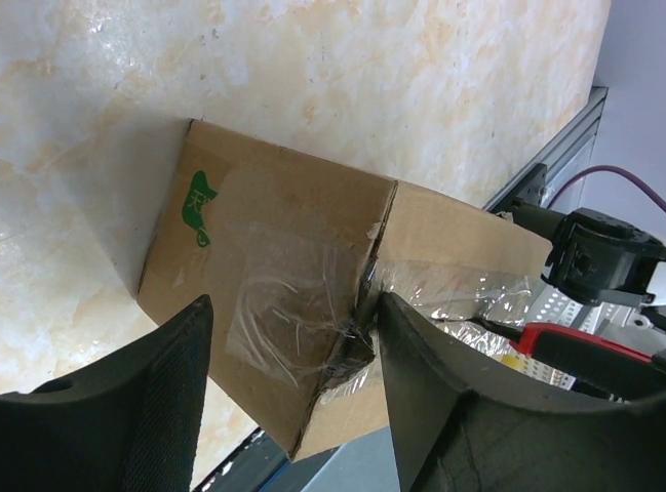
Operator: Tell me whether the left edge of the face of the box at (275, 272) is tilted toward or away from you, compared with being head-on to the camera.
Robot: Away.
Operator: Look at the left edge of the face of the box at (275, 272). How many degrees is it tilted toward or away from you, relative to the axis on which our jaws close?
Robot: Away by 43 degrees.
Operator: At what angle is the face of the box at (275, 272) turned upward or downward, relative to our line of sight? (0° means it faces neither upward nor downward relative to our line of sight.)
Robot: Up by 7 degrees.
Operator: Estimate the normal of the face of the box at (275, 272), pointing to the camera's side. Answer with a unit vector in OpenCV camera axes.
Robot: (-0.62, -0.13, -0.78)
